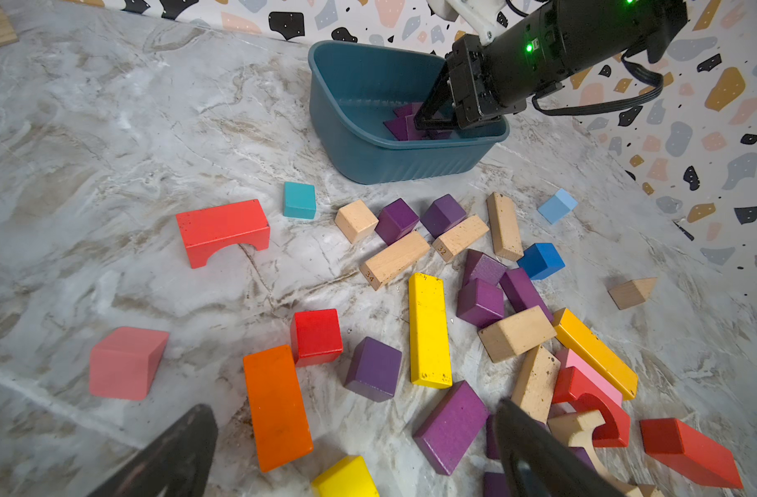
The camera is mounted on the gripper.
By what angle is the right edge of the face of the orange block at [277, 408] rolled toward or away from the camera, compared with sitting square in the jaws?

Away by 15°

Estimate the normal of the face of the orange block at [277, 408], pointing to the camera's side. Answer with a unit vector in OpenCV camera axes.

(0.32, -0.55, -0.77)

